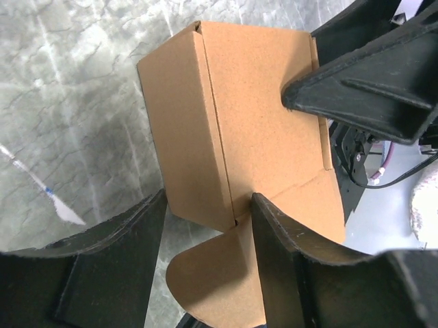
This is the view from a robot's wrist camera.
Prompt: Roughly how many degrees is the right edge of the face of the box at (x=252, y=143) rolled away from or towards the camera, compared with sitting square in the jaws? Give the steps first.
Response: Normal (right, down, forward): x=0.66, y=0.02, z=-0.75
Line between the fingertips: x=1.00, y=0.01, z=0.00
Result: away by 42°

